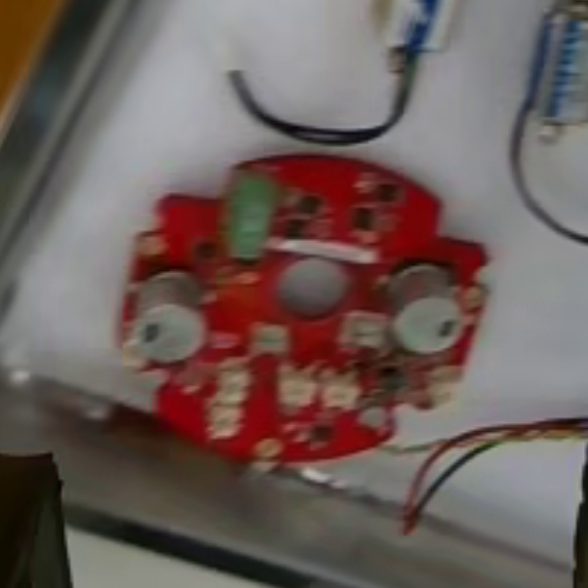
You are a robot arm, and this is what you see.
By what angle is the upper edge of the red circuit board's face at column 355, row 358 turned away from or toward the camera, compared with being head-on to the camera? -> 37° toward the camera
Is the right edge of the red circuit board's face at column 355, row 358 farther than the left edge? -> yes
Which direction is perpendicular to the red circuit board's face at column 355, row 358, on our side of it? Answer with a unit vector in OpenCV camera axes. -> (0.07, 0.55, -0.83)
